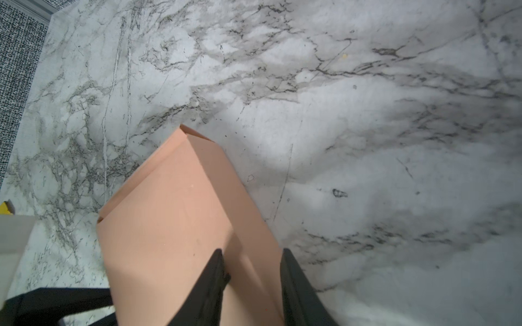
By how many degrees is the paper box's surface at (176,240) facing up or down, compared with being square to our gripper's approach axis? 38° up
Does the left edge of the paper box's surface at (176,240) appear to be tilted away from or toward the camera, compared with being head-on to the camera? away from the camera
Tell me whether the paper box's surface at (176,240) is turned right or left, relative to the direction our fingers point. left
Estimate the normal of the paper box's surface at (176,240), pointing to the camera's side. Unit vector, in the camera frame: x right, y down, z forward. (-0.35, -0.15, -0.92)
